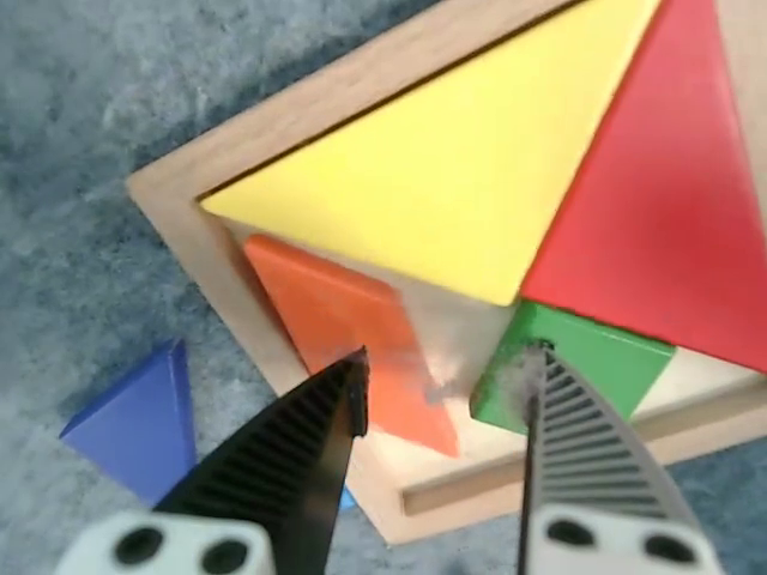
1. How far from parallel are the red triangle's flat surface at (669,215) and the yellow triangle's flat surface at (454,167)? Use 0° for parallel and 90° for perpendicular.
2 degrees
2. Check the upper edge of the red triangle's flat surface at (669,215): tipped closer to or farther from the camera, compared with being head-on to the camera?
Closer to the camera
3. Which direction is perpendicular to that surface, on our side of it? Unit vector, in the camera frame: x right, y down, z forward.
(-0.03, 0.45, -0.89)
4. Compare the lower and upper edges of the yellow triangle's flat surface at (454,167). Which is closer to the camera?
The upper edge
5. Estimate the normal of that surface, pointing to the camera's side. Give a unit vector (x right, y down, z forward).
(-0.06, 0.45, -0.89)
